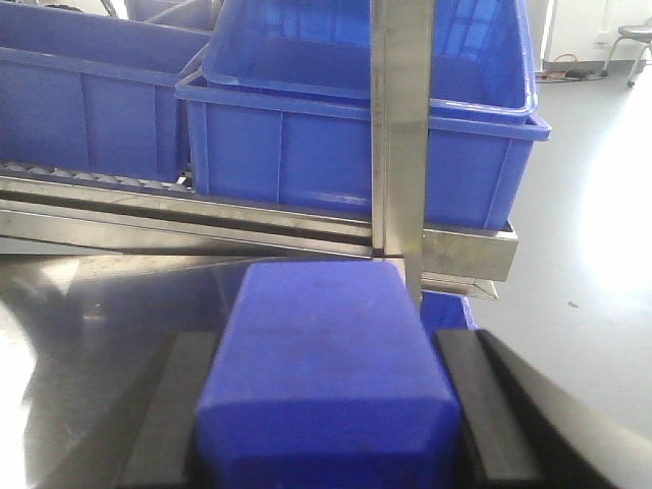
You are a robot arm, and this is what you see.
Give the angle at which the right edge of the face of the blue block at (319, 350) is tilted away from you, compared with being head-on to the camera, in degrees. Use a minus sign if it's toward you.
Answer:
-3
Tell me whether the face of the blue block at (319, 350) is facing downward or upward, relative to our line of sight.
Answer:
Upward
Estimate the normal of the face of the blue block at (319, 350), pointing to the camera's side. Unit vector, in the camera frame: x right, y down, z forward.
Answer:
[-0.03, -0.92, -0.39]
